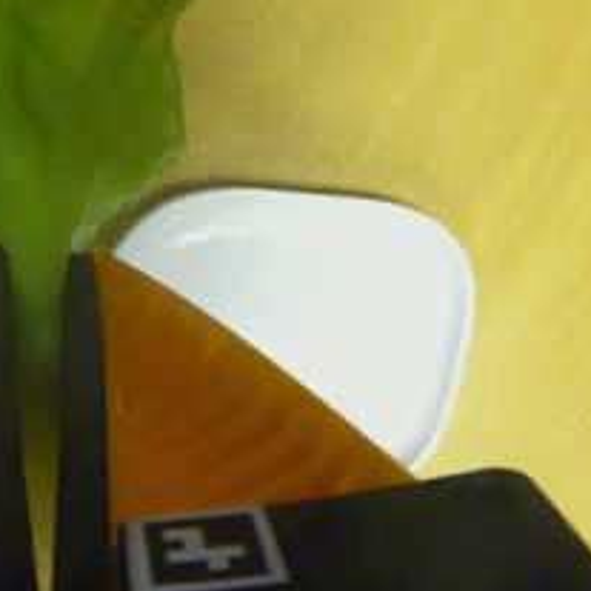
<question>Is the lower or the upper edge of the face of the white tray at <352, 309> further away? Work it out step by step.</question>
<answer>Normal (right, down, forward): (0.14, 0.15, -0.98)
Result: The lower edge.</answer>
